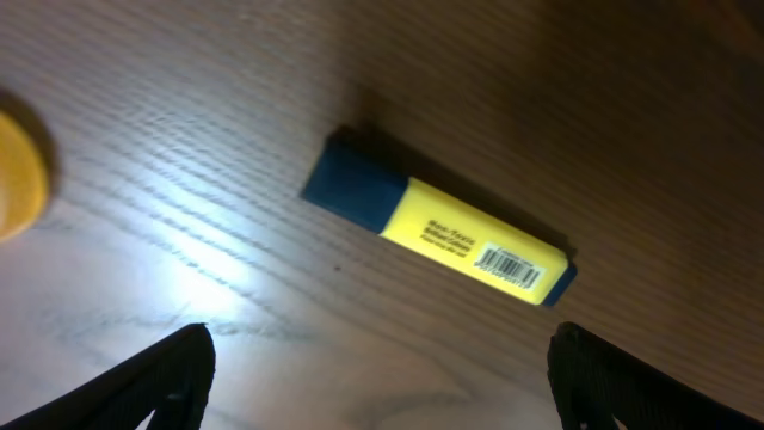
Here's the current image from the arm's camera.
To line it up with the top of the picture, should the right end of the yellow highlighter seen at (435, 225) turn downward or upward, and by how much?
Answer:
turn it up by 26°
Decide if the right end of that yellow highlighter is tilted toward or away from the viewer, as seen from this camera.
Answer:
away
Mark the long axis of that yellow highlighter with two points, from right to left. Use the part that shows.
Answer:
(567, 290) and (315, 165)
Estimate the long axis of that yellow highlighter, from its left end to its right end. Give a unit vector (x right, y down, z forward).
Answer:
(0.87, 0.42, 0.25)
